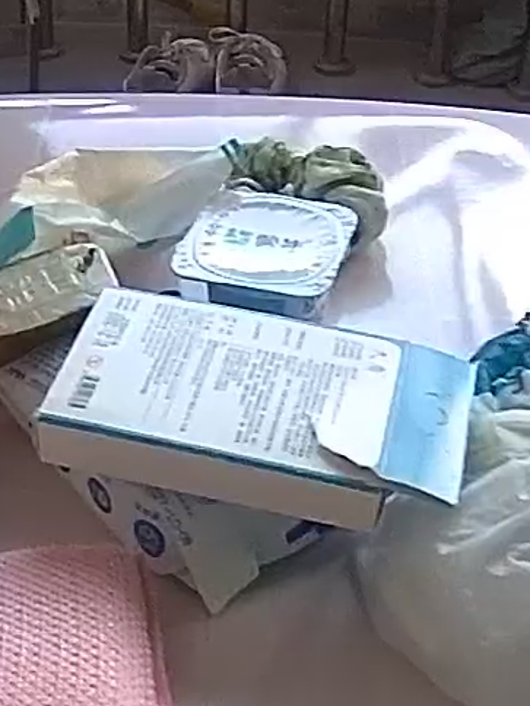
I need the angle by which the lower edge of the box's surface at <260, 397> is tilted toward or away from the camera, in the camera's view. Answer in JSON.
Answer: {"direction": "toward", "degrees": 46}
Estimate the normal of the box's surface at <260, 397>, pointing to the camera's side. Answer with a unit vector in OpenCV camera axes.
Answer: [0.06, -0.75, -0.66]
